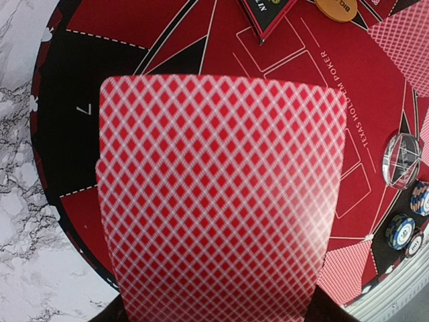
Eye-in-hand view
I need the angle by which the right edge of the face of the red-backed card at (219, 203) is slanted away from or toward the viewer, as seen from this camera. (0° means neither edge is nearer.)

Away from the viewer by 4 degrees

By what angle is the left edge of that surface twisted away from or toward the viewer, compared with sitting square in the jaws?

Toward the viewer by 4 degrees

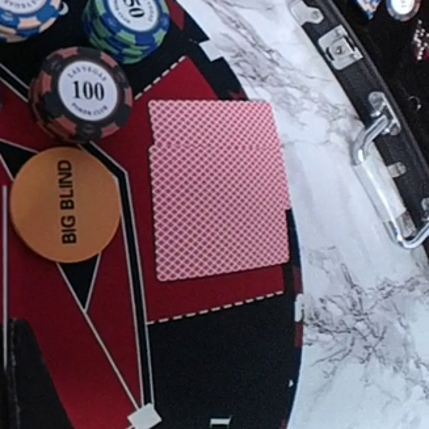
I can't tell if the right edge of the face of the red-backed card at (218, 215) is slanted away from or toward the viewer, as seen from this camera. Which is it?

Away from the viewer

